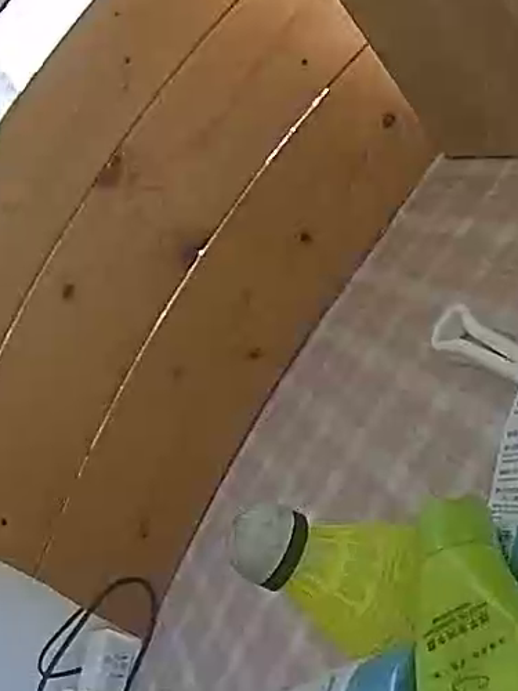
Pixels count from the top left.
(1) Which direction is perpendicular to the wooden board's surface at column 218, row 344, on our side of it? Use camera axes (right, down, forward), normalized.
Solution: (0.00, 0.06, -1.00)
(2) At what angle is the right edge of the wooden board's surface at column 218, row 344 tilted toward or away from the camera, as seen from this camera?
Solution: Toward by 3°
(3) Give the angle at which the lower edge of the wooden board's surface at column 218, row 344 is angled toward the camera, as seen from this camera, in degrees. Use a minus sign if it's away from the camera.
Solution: -3
